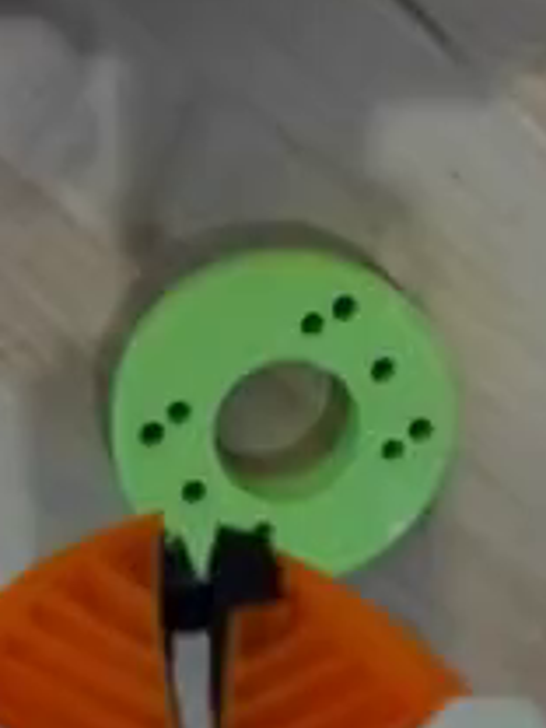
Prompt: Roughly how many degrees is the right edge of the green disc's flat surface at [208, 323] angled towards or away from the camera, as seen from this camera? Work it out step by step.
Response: Normal (right, down, forward): (0.14, 0.25, -0.96)
Result: 6° away from the camera

